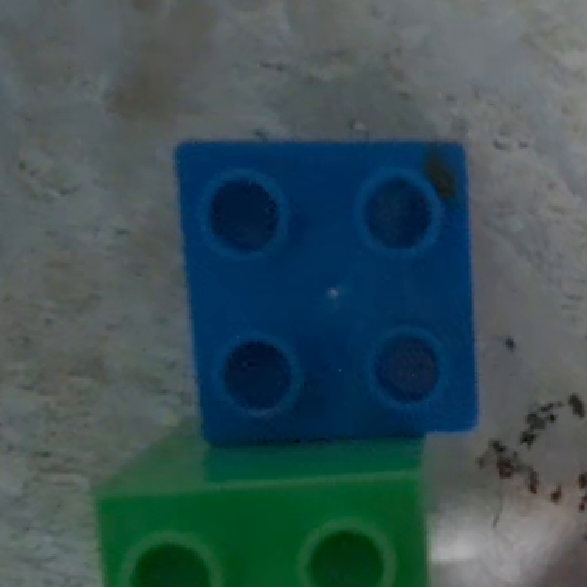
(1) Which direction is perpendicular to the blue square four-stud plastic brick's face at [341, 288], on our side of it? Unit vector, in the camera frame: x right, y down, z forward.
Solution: [-0.14, 0.05, -0.99]
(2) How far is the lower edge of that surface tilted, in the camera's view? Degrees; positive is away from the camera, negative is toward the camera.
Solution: 2
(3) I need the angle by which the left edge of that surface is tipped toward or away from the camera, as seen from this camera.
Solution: Away from the camera by 5°.
